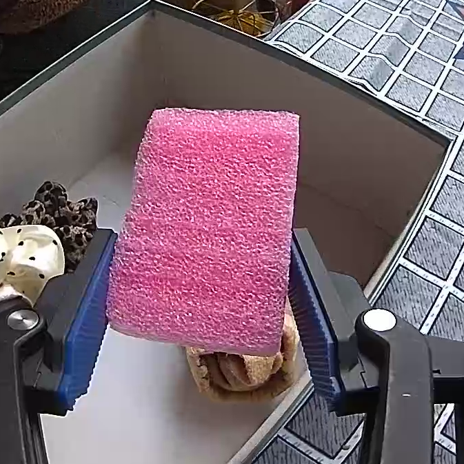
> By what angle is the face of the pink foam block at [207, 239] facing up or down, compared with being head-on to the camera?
19 deg up
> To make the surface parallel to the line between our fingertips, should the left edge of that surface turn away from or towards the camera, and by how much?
Turn it 6 deg towards the camera
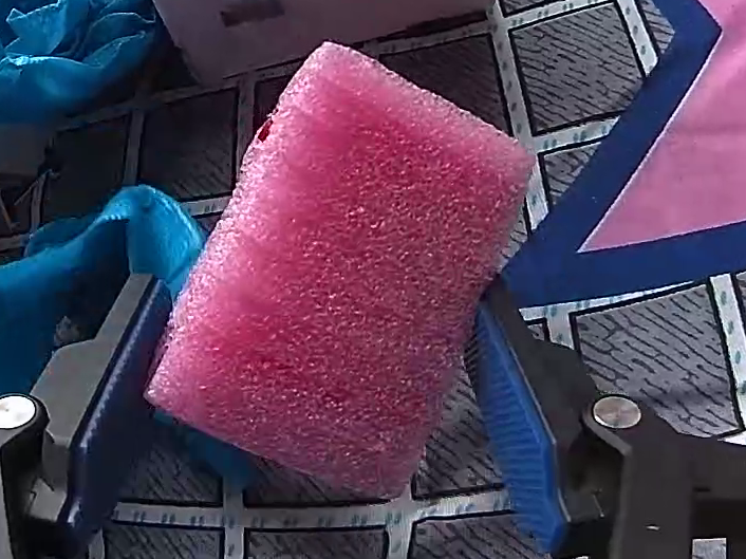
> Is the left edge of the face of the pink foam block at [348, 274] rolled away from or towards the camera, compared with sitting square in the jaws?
Towards
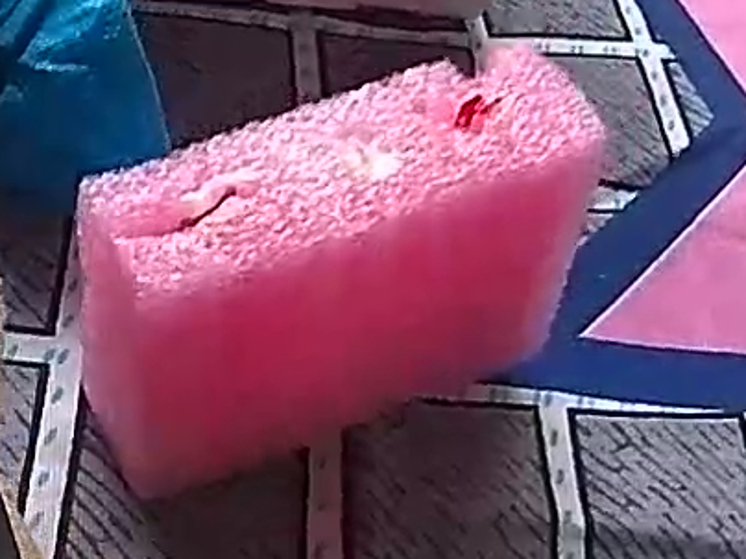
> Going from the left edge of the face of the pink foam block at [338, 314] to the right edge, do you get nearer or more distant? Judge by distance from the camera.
More distant
